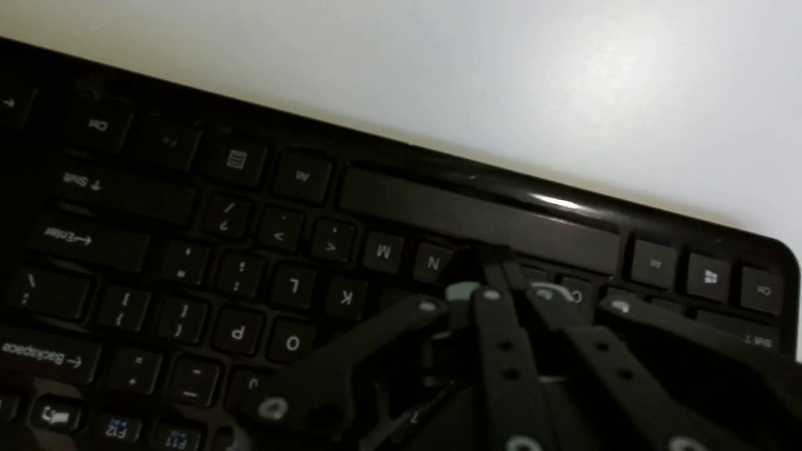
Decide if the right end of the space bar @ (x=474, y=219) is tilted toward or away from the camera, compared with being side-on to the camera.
Away from the camera
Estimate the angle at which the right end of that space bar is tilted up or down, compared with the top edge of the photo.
Down by 14 deg
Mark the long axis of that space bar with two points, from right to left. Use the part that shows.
(x=620, y=256) and (x=342, y=186)
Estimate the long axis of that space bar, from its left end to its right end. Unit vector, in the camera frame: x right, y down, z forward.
[0.97, 0.24, 0.09]
